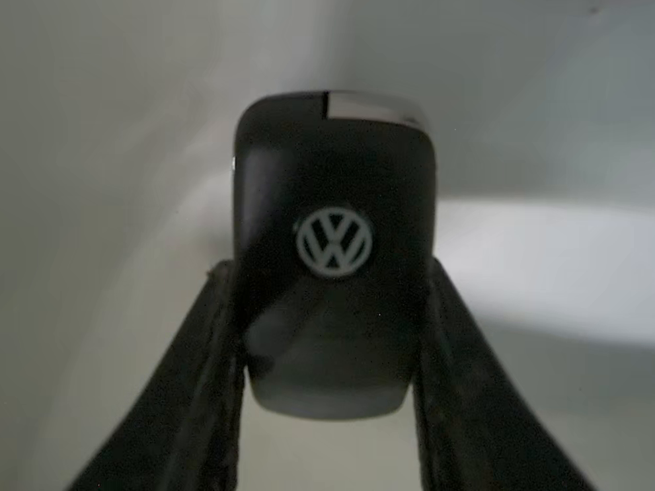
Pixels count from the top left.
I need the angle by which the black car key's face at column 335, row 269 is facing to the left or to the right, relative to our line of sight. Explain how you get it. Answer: Normal (right, down, forward): (0.01, 0.46, -0.89)
Result: 2 degrees right
